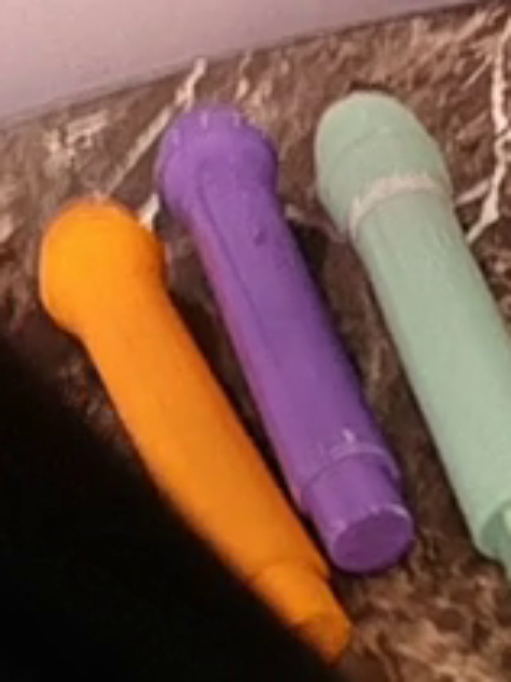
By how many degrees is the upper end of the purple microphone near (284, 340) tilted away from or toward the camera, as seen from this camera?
Away by 51°.
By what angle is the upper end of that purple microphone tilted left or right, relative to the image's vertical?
Left by 22°.
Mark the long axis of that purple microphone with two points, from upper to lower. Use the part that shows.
(192, 109) and (383, 568)
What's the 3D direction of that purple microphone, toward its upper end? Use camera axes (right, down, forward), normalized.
[-0.25, -0.61, 0.75]
